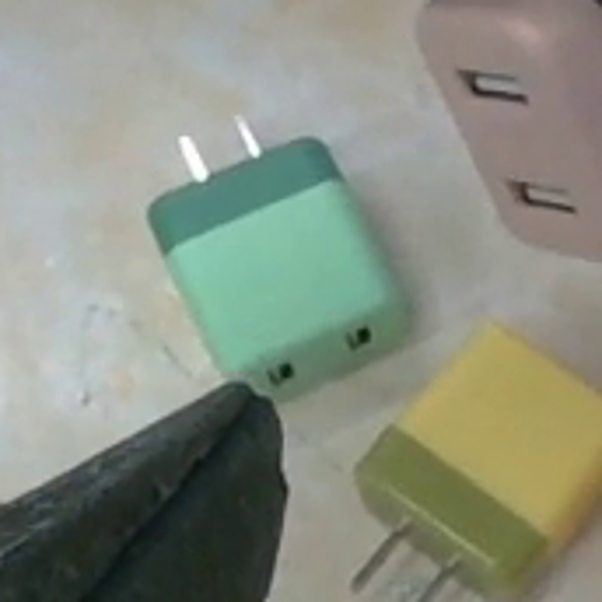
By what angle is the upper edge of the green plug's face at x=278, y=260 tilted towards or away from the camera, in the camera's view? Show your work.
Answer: Normal (right, down, forward): x=-0.14, y=-0.34, z=-0.93
Result: away from the camera by 21°
